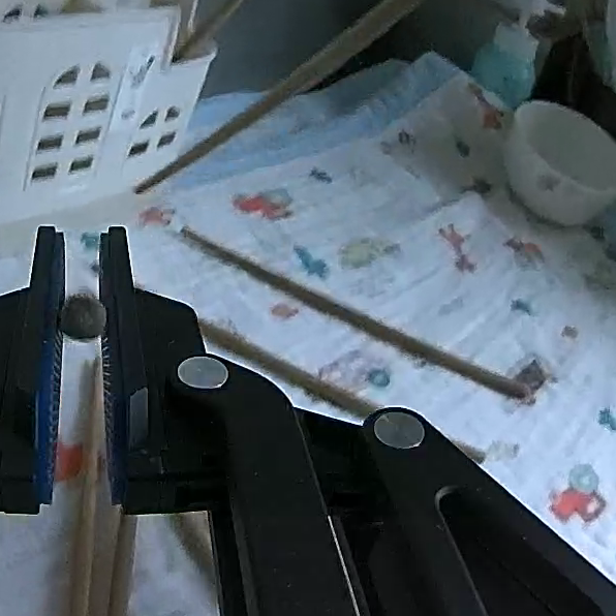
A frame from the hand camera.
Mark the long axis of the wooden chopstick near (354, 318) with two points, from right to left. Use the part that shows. (530, 397) and (177, 231)
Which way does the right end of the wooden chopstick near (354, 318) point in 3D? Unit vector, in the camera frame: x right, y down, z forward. (0.89, 0.45, -0.01)
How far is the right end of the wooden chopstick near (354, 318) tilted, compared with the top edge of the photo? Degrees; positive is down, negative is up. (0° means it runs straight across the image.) 25
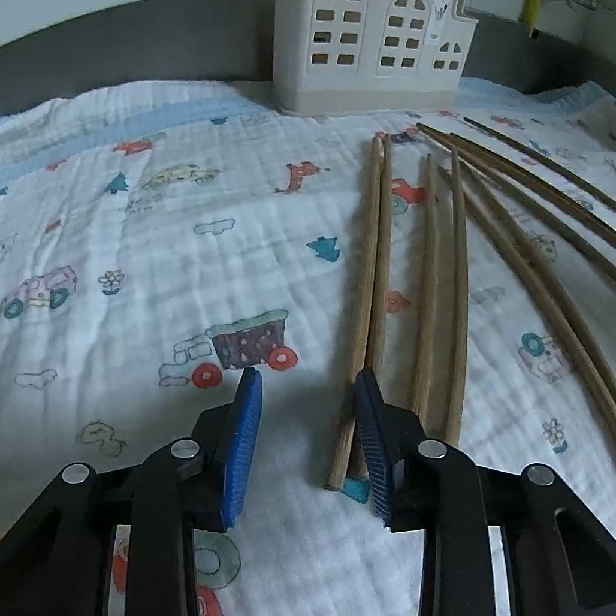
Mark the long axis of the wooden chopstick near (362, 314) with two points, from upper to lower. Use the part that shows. (379, 137) and (335, 490)
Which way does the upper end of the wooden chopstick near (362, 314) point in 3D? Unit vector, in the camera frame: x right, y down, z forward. (0.19, -0.78, 0.59)
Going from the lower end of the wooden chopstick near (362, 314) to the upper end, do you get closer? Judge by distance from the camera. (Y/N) N
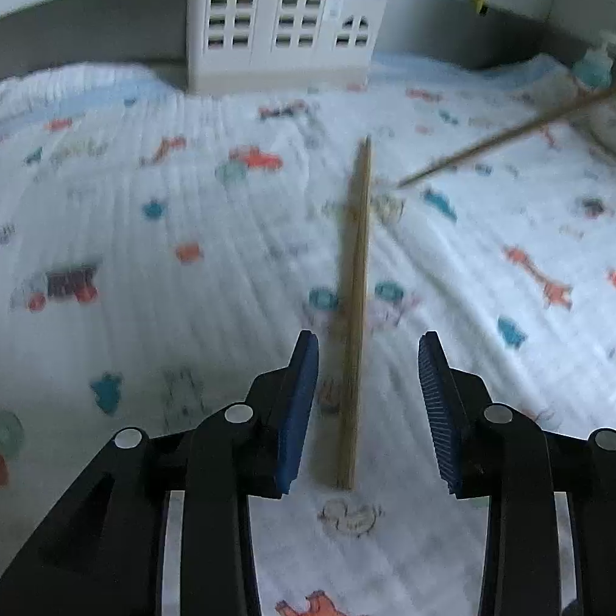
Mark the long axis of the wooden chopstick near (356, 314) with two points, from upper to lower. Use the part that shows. (368, 136) and (345, 489)
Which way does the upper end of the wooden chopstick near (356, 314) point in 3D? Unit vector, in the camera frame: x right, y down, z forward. (0.14, -0.81, 0.57)
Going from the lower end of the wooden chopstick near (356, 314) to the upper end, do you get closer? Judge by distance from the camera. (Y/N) N
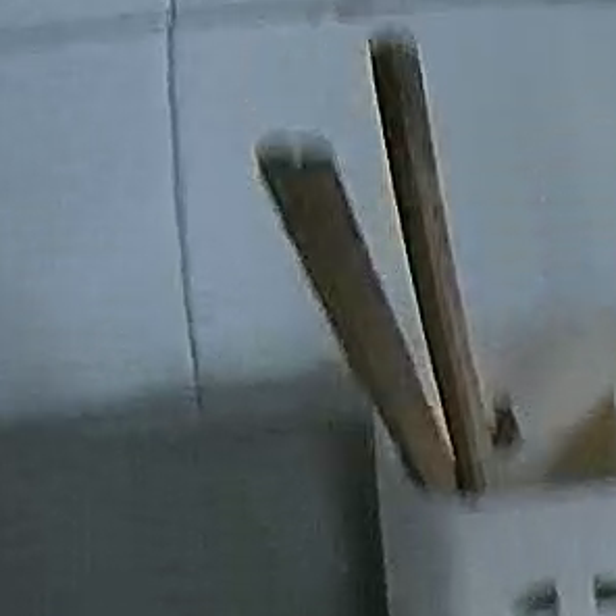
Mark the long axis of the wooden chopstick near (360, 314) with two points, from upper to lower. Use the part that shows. (283, 132) and (445, 493)
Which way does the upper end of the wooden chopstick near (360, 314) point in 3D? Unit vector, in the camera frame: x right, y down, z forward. (-0.33, -0.65, -0.68)
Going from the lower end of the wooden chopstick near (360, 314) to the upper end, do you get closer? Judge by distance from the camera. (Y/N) Y
